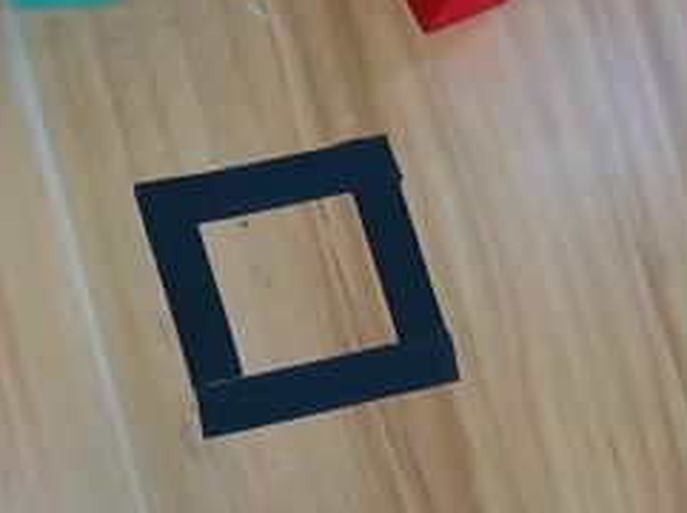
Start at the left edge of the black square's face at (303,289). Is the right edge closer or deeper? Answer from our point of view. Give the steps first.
Normal (right, down, forward): (0.25, -0.37, -0.90)
Result: Deeper
